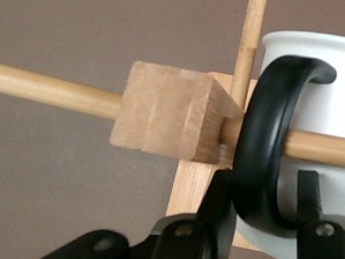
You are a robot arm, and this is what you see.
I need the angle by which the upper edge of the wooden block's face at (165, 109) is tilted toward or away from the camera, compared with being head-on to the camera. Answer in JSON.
{"direction": "away", "degrees": 5}
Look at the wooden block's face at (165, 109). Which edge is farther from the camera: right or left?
left
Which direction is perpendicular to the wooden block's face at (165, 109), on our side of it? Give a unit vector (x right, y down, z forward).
[-0.25, -0.04, -0.97]
